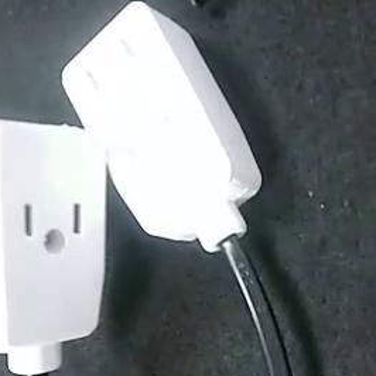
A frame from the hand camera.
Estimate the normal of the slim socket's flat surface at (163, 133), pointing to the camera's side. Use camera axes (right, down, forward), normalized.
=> x=-0.49, y=-0.08, z=-0.87
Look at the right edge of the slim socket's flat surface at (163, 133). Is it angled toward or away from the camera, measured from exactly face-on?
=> toward the camera
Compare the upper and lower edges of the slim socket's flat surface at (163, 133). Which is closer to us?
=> the lower edge
